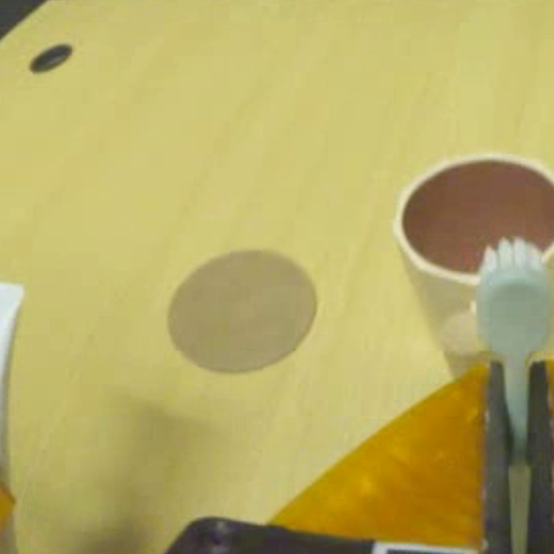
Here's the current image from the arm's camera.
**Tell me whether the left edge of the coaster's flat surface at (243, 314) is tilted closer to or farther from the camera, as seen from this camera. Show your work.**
Normal (right, down, forward): (-0.31, -0.53, -0.79)
Result: Farther from the camera.

